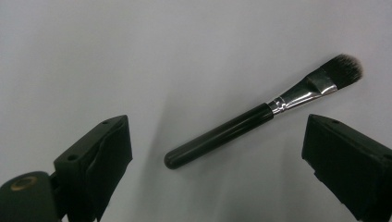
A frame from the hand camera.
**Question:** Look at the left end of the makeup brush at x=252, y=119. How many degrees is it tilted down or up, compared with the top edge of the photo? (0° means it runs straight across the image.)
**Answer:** Down by 27 degrees.

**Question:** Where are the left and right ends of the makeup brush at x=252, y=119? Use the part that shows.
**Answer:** x=164, y=162 and x=361, y=64

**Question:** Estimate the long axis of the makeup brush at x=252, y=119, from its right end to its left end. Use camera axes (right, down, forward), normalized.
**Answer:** [-0.90, 0.44, -0.03]

